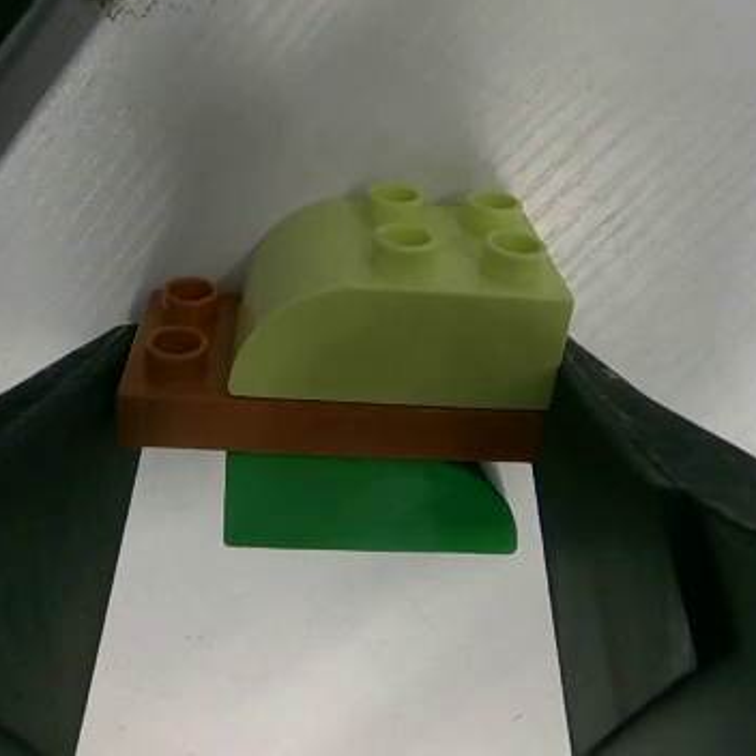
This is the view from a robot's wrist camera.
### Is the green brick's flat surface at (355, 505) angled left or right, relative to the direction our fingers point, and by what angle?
4° right

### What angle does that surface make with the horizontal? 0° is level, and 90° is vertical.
7°

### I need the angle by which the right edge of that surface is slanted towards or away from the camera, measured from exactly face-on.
3° away from the camera

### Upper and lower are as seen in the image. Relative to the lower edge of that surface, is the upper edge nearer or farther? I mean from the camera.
nearer

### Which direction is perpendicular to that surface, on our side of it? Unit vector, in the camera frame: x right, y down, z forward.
(0.07, 0.46, -0.89)

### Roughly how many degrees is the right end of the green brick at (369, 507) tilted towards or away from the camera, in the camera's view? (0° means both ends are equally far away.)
6° away from the camera

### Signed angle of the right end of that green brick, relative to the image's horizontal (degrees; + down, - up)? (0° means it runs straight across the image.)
2

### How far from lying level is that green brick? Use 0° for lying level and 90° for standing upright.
2°

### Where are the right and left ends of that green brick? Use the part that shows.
(516, 512) and (222, 501)

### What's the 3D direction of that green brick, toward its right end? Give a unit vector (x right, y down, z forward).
(0.99, 0.05, 0.10)

